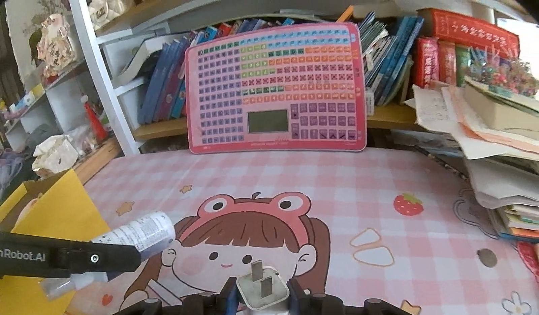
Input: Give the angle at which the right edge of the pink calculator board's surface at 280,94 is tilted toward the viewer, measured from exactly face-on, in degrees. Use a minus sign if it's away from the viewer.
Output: 15
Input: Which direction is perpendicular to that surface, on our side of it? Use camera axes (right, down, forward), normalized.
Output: [-0.30, 0.09, -0.95]
